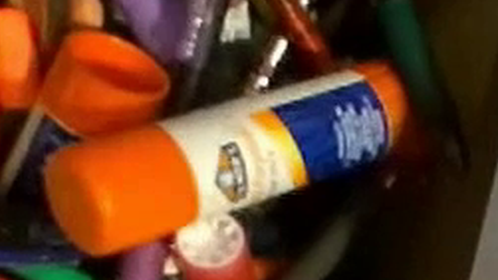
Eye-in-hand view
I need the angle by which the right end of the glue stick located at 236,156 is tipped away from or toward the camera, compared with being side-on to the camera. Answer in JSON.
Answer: {"direction": "away", "degrees": 27}
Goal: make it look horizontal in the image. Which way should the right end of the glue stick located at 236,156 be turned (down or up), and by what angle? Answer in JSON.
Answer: {"turn": "down", "degrees": 18}
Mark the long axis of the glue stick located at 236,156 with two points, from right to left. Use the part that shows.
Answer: 407,100 and 53,215
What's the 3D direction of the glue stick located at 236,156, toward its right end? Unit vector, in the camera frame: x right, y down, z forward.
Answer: x=0.83, y=-0.30, z=0.46
